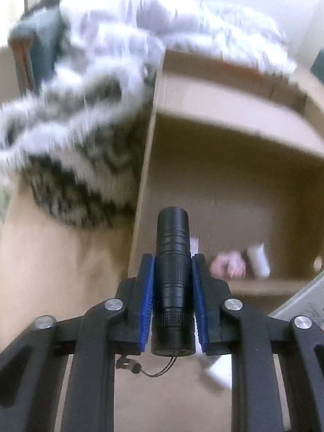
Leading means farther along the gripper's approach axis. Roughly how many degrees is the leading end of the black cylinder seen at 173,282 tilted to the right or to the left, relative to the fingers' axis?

2 degrees to the right.

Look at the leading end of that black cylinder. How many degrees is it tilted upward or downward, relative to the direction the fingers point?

29 degrees upward.

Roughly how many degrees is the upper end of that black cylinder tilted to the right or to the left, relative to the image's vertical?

1 degree to the right.

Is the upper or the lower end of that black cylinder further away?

The upper end.

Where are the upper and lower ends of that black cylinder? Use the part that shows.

175,207 and 171,356

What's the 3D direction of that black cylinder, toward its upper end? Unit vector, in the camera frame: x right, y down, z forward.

x=0.06, y=-0.74, z=0.67

